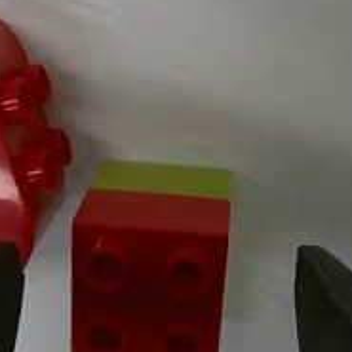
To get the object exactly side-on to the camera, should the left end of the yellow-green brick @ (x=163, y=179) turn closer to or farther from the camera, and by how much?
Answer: Turn it closer to the camera by 3°
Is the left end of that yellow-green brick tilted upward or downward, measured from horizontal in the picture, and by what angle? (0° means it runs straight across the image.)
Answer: Upward by 5°
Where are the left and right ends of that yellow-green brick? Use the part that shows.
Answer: (x=93, y=173) and (x=233, y=185)
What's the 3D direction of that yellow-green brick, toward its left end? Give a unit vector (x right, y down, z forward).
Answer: (-1.00, -0.08, 0.03)
